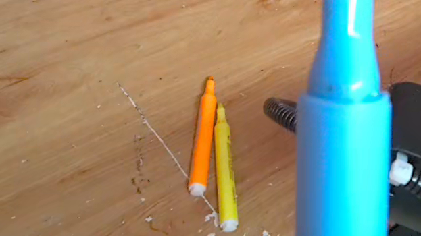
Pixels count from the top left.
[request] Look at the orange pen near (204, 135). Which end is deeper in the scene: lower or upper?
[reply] Upper.
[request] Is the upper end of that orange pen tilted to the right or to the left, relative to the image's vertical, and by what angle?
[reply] 8° right.
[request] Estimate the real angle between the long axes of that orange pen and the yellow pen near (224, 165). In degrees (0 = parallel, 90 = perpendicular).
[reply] 9°.
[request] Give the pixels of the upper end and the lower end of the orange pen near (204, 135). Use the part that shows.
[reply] (212, 76) and (195, 196)
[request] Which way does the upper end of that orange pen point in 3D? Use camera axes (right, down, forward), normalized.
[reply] [0.10, -0.83, 0.55]
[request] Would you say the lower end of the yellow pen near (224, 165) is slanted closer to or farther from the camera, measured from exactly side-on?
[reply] Closer.
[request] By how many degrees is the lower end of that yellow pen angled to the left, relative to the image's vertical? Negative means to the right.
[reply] -4
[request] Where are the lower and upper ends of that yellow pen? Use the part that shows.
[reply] (229, 231) and (219, 102)
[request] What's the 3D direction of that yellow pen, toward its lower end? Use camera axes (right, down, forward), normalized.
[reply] [0.06, 0.82, -0.57]
